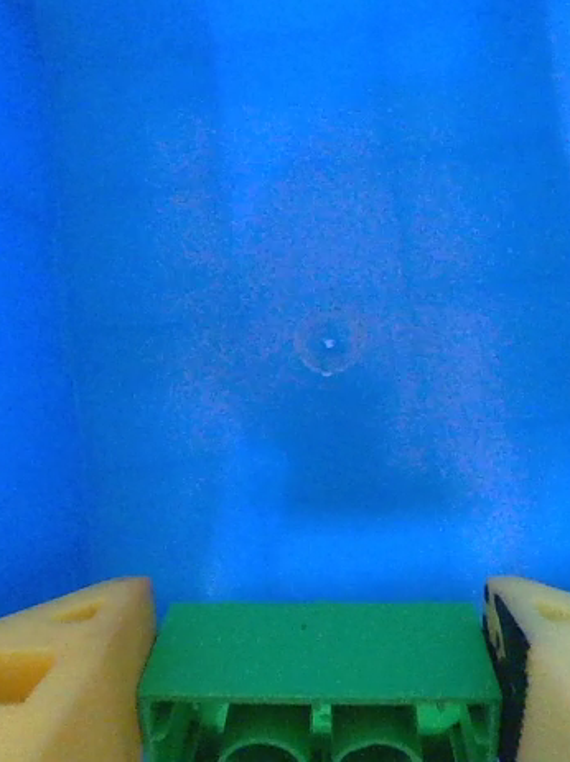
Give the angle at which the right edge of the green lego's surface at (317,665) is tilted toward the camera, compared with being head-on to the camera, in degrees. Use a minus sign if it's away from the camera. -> 1
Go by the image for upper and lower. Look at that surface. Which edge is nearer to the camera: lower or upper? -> the lower edge
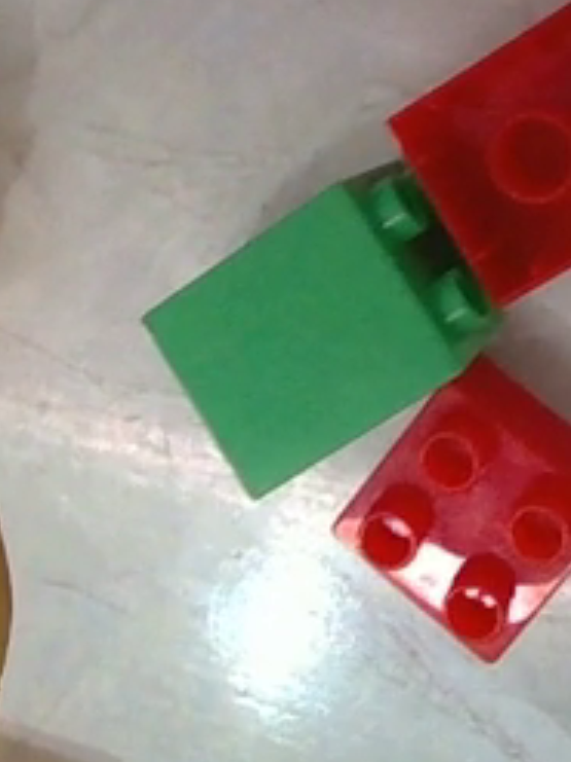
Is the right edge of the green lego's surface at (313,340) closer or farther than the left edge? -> closer
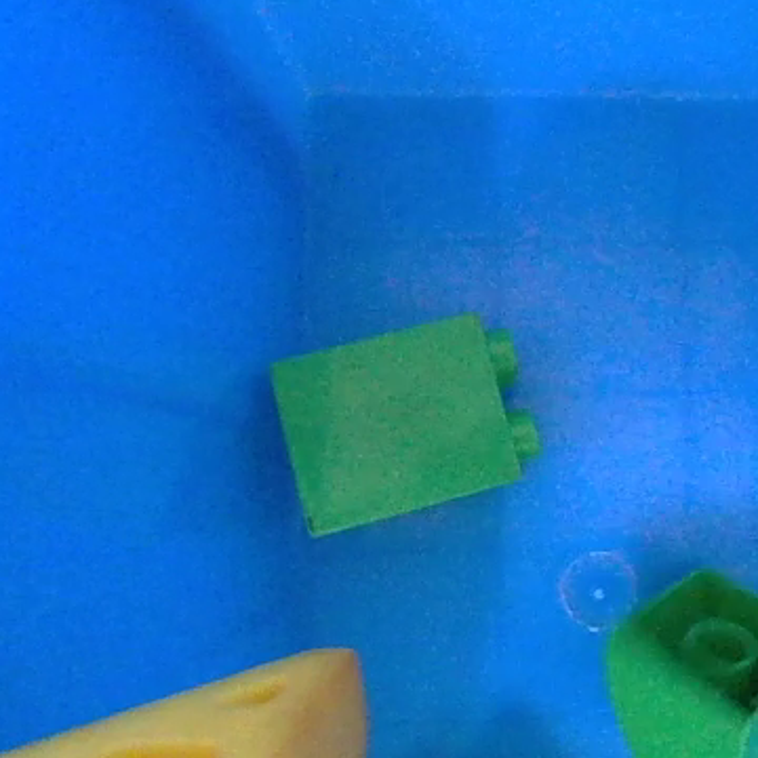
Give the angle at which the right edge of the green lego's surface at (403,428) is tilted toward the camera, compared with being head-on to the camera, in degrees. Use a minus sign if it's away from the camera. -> 6
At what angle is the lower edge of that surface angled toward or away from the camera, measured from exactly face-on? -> toward the camera by 3°
